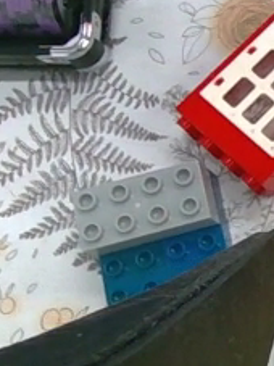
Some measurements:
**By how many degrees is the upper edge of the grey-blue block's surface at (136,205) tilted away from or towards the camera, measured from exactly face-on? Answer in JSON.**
{"direction": "away", "degrees": 9}

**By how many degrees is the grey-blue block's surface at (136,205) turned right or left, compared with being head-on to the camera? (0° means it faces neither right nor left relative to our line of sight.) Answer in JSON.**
{"direction": "left", "degrees": 20}

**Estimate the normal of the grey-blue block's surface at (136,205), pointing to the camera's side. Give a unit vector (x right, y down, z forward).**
[-0.33, -0.18, -0.93]

